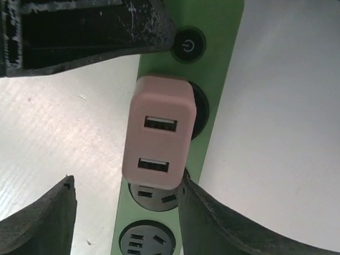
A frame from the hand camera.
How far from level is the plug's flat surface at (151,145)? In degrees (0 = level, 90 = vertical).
2°

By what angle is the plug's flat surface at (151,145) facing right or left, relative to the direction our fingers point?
6° left

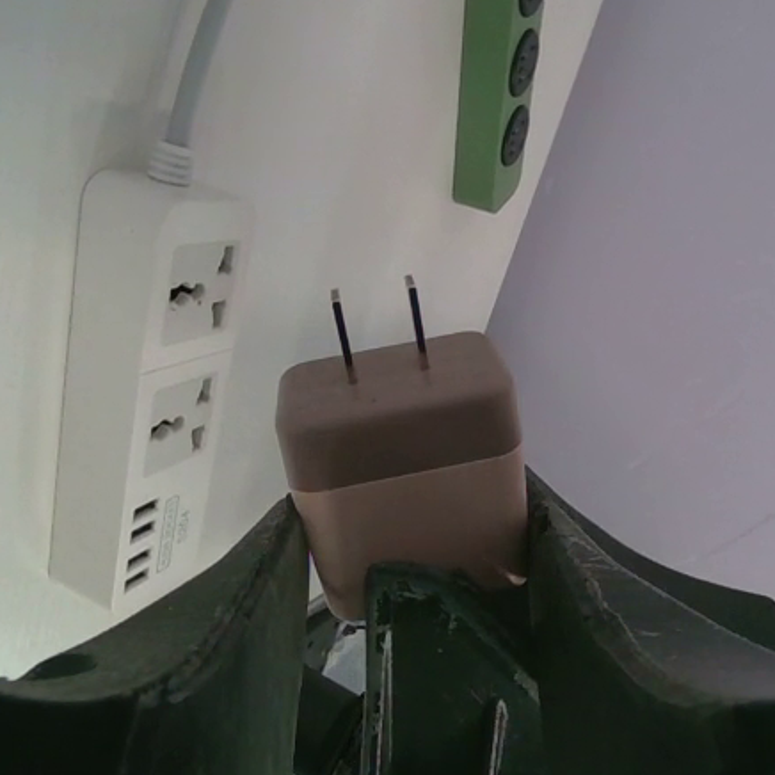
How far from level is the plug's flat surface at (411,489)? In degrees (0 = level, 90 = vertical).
60°

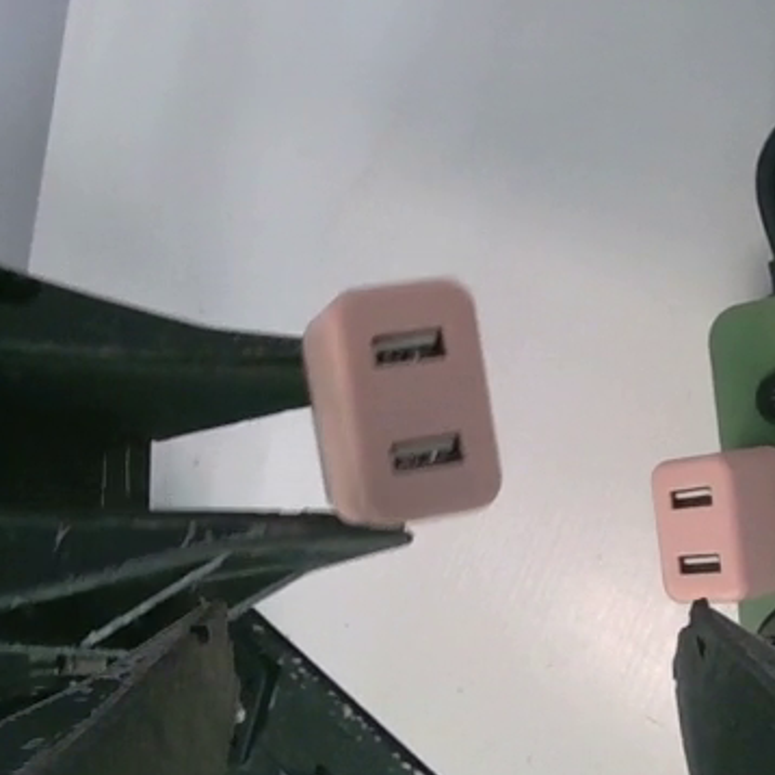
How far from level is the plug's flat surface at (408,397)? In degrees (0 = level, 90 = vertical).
54°

